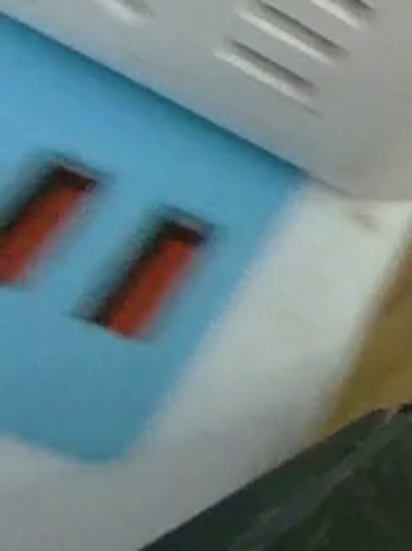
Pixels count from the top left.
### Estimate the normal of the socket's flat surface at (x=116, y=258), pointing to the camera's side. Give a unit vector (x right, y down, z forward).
[0.22, -0.39, -0.89]

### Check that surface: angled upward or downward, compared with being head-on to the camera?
upward

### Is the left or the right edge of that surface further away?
the right edge

